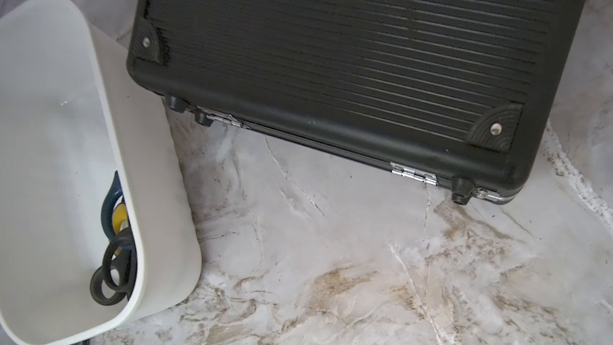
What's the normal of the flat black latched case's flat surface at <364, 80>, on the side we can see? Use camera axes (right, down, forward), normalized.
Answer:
x=-0.50, y=-0.23, z=-0.84
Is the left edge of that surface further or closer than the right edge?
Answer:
Further.
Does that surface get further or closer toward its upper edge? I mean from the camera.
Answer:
Further.
